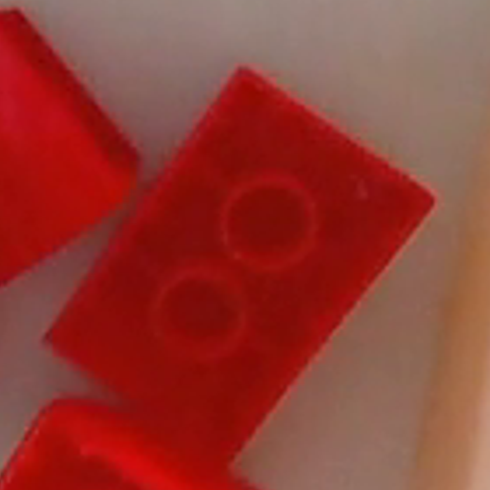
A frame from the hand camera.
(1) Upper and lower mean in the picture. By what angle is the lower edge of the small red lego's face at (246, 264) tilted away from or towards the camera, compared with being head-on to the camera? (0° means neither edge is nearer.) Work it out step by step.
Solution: Normal (right, down, forward): x=0.05, y=0.16, z=-0.99
Result: 10° away from the camera.
